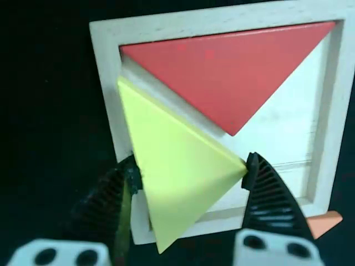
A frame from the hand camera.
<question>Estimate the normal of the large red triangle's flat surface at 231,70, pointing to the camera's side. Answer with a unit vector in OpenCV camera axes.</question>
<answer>(0.15, 0.37, -0.92)</answer>
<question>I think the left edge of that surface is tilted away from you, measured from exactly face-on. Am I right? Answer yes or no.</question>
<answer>no</answer>
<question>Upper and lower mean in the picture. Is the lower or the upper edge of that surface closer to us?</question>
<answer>upper</answer>
